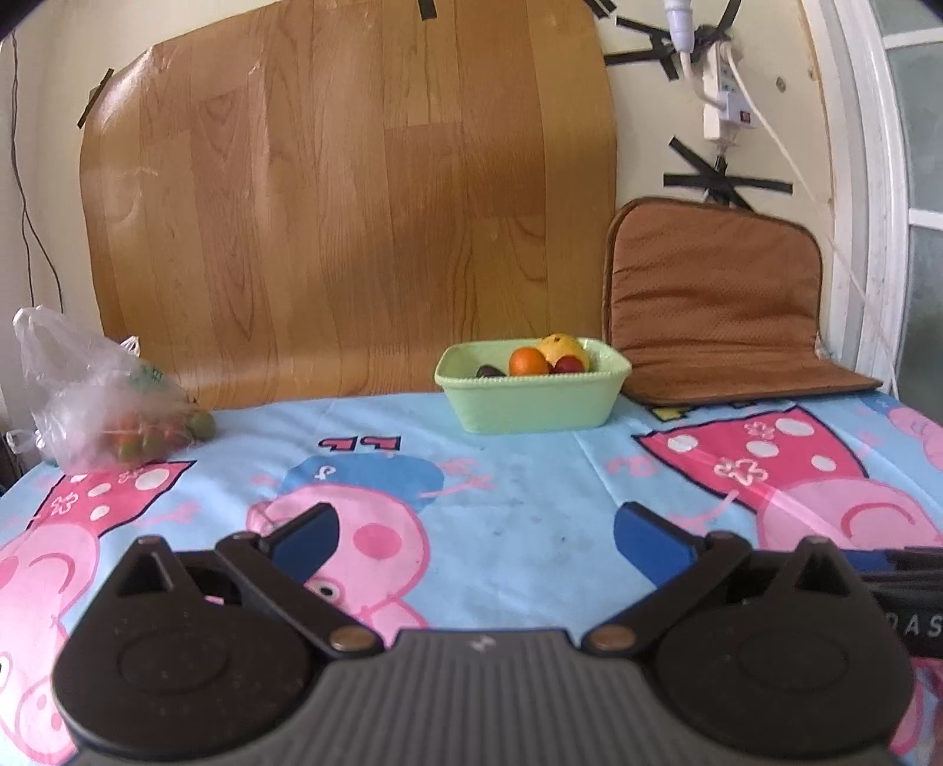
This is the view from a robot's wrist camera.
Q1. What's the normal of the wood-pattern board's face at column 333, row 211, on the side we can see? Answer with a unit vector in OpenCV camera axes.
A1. x=0.02, y=0.38, z=-0.93

